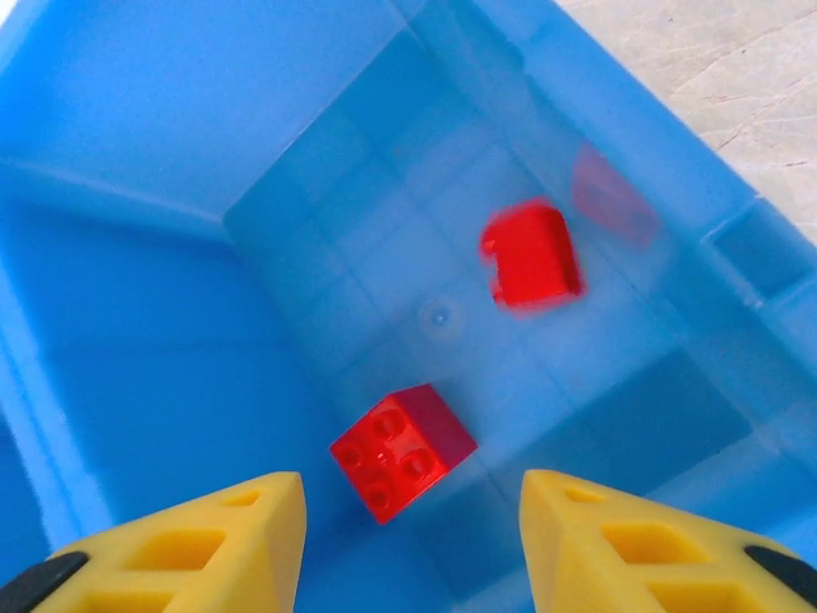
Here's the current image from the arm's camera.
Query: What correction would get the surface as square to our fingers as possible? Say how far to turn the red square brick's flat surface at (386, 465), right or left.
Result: turn it 21° right
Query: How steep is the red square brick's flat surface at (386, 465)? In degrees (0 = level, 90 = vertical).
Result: 5°
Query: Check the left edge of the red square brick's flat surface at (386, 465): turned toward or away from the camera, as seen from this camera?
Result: away
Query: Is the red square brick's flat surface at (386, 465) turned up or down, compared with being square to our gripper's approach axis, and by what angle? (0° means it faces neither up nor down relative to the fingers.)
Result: 33° up
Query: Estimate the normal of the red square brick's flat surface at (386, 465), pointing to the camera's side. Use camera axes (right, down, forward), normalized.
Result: [-0.30, -0.11, -0.95]
